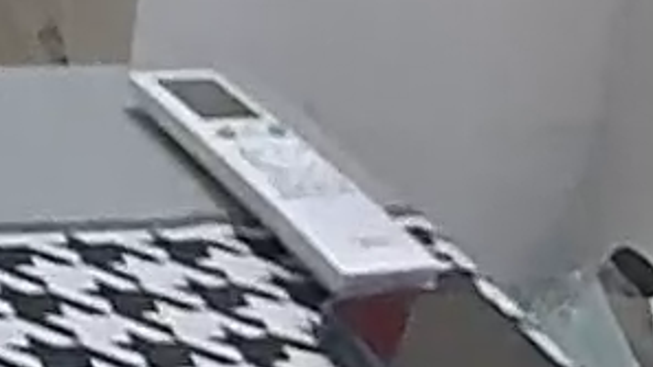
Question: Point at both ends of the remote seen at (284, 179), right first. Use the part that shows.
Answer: (420, 303) and (142, 61)

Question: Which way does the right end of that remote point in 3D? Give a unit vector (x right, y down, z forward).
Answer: x=0.56, y=0.42, z=-0.71

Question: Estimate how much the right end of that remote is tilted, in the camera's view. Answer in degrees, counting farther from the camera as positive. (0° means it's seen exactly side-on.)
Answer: -48

